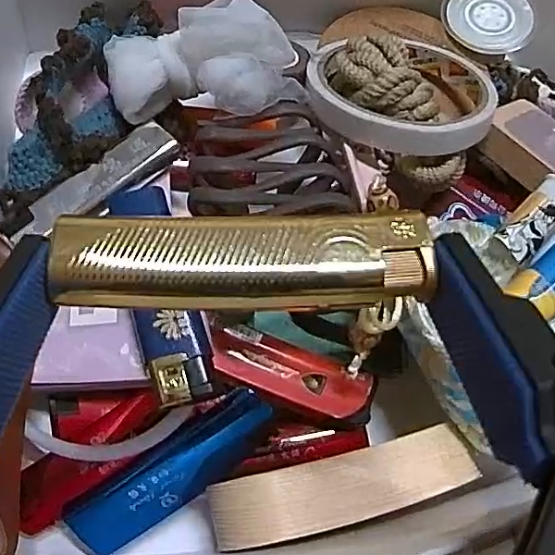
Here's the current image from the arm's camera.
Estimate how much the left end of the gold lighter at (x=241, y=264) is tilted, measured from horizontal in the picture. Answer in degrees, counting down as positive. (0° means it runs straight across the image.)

1

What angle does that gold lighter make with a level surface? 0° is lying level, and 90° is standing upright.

11 degrees

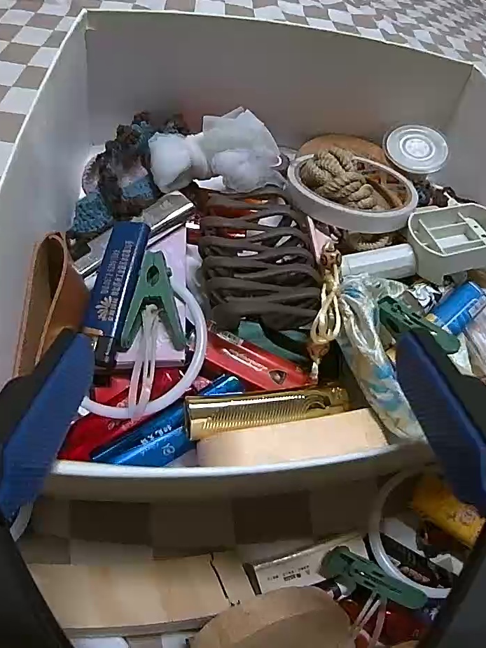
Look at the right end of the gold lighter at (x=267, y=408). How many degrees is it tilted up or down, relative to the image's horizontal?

8 degrees up

